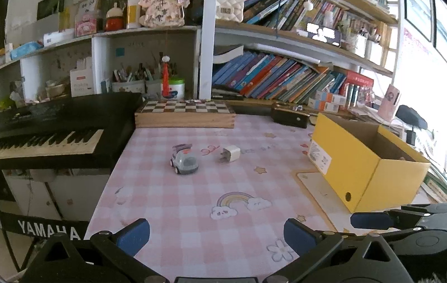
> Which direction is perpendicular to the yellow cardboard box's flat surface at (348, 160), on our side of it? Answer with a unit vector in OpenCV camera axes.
x=-0.99, y=-0.04, z=-0.14
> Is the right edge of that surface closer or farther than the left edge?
Closer.
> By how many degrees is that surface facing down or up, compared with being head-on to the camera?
4 degrees up.
